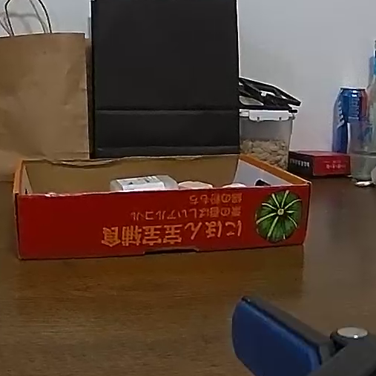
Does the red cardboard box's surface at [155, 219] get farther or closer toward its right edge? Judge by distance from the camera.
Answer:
farther
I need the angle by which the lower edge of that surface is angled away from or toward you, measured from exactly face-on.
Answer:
18° away
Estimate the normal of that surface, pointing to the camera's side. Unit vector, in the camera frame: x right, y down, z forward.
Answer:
[0.27, 0.25, -0.93]
